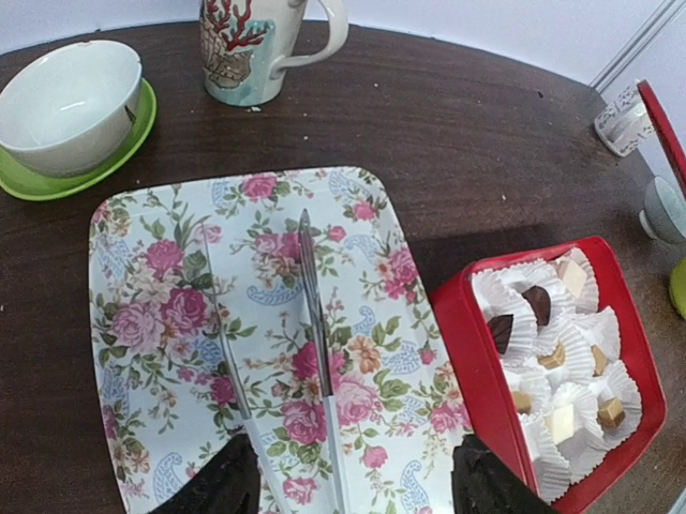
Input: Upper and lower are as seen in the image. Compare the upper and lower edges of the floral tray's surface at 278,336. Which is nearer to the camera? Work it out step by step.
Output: Normal (right, down, forward): [0.26, -0.43, -0.86]
Result: lower
